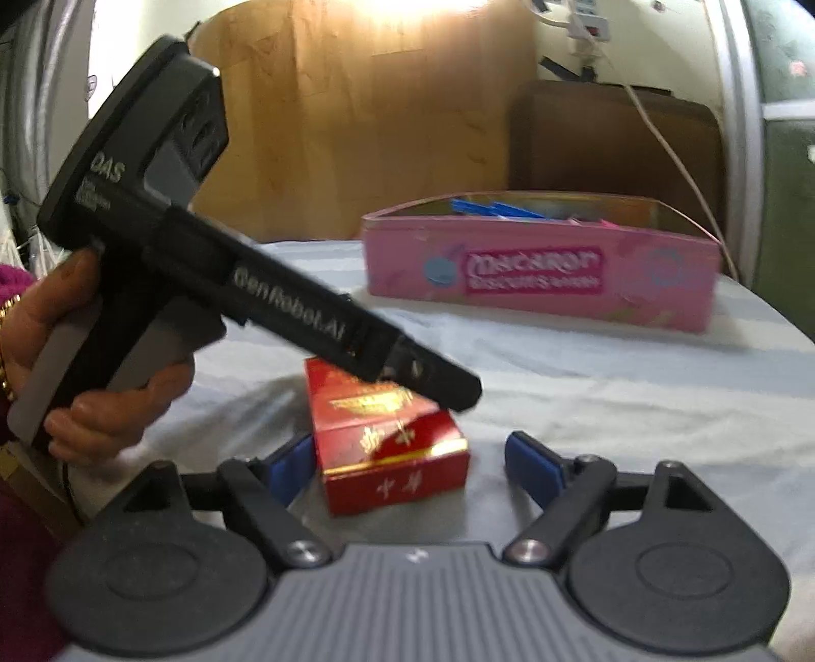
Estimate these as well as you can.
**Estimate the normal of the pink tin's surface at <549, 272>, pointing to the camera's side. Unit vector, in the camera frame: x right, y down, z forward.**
[-0.45, 0.42, -0.79]

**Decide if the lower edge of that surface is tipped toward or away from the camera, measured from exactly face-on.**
Away

